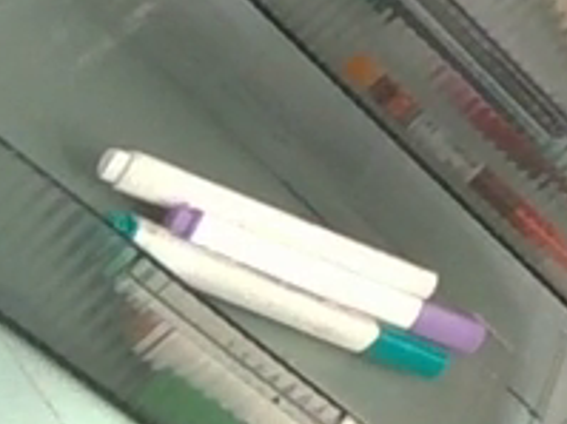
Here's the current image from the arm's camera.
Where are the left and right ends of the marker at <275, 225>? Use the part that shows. <101, 156> and <434, 288>
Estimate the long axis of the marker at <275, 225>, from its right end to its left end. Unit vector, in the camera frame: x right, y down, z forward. [-0.84, -0.38, -0.39]
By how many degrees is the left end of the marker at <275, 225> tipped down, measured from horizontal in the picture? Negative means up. -22
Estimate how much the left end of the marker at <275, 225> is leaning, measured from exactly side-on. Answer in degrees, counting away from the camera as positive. -23
